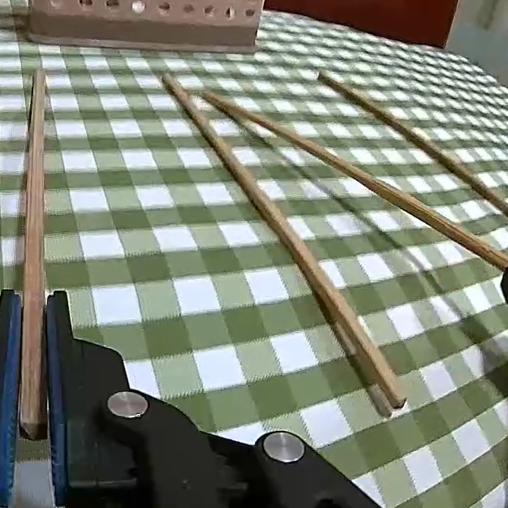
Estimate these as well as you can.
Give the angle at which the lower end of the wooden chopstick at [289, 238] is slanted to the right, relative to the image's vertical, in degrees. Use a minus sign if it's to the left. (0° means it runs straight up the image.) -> 36
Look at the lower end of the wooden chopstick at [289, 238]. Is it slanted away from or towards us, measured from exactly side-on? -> Towards.
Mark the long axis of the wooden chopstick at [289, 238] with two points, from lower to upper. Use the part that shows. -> [398, 408] and [161, 77]
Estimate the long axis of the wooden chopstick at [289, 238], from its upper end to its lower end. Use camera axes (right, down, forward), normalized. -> (0.45, 0.68, -0.58)
